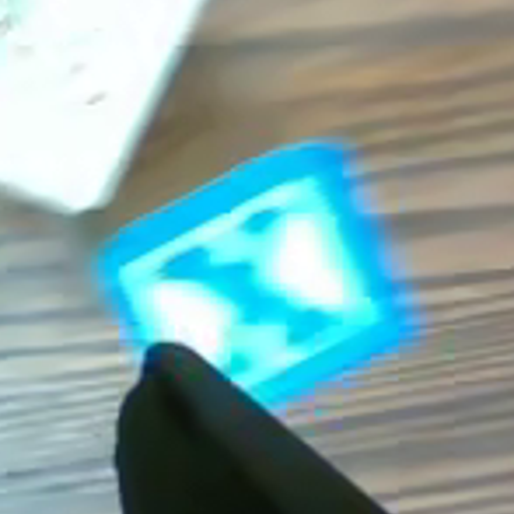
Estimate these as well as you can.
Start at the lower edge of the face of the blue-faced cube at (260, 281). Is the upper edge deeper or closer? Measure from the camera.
Closer
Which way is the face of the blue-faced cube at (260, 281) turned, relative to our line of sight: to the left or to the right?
Right
